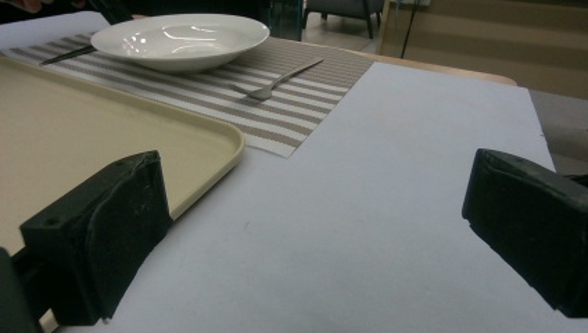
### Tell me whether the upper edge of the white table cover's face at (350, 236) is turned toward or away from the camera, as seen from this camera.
Away from the camera

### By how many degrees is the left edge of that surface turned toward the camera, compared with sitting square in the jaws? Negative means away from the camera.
0

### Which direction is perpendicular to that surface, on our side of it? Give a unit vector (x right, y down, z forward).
[0.01, -0.80, -0.60]

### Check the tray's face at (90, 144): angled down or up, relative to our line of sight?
Up

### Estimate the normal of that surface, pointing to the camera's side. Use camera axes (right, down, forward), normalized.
[0.02, -0.78, -0.63]

